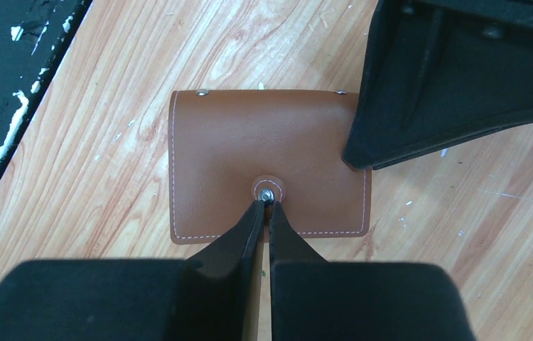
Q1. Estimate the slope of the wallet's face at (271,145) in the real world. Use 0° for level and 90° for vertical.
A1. 5°

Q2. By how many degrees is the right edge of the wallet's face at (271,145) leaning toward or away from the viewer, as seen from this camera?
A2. 1° away

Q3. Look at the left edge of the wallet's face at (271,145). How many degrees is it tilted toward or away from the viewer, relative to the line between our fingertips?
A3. 2° toward

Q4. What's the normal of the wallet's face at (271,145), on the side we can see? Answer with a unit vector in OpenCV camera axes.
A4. [0.00, 0.07, -1.00]

